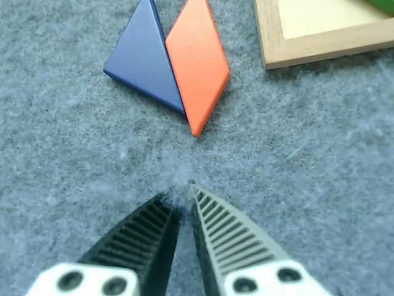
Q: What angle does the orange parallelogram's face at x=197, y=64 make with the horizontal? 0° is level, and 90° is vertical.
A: 1 degree
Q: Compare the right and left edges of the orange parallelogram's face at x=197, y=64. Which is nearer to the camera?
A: The right edge
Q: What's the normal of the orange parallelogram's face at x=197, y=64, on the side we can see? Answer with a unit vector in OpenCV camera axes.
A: (-0.14, -0.06, -0.99)
